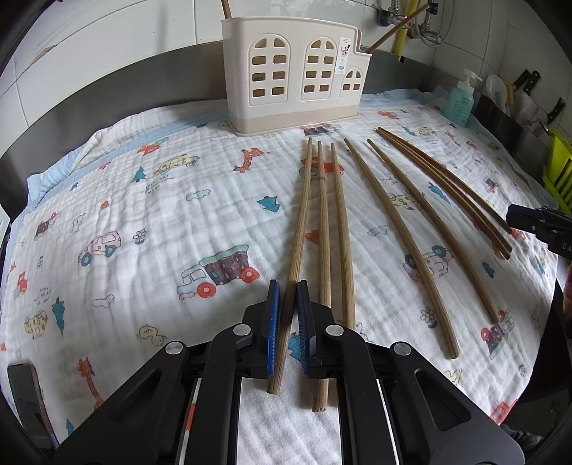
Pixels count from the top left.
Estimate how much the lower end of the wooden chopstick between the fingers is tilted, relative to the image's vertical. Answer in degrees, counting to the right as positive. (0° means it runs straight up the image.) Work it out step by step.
Ends: lower [273, 394]; upper [312, 138]
Result: -9
